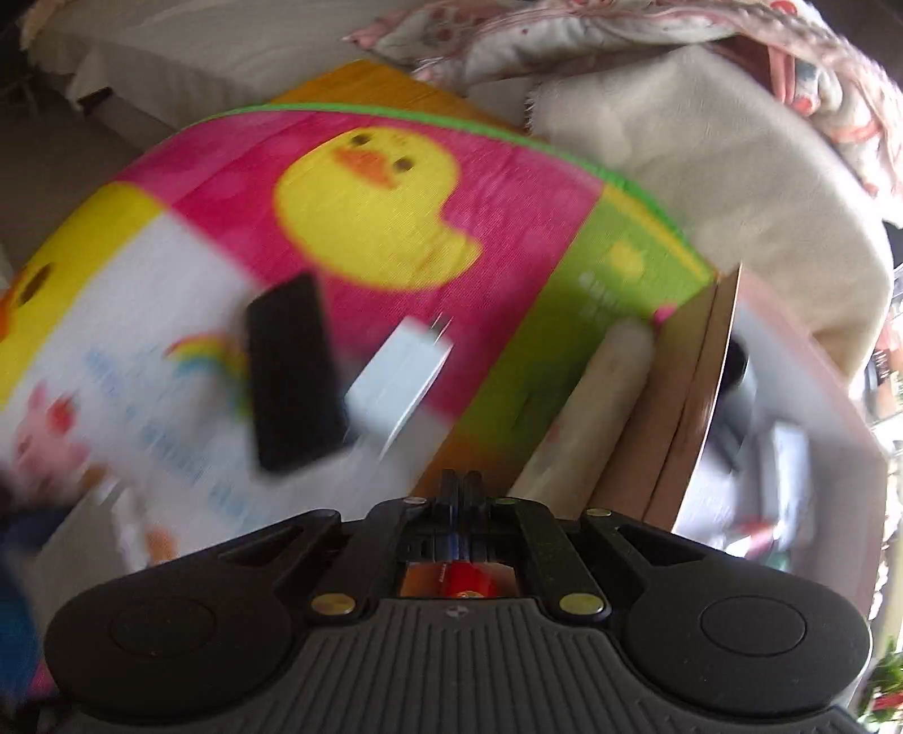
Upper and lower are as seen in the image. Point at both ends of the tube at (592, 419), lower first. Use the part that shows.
(541, 514) and (638, 321)
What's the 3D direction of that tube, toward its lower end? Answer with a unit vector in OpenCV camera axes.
x=-0.55, y=0.71, z=-0.45
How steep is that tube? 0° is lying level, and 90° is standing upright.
0 degrees
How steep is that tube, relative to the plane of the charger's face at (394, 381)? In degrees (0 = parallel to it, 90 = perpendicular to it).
1 degree
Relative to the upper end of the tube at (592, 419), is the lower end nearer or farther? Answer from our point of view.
nearer
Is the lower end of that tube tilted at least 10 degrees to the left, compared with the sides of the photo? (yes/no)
yes
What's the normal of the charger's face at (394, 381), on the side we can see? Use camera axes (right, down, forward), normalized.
x=0.24, y=-0.36, z=-0.90
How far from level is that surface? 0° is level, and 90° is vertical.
1 degree
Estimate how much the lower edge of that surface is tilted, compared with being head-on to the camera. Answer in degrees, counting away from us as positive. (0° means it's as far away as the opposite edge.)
-19
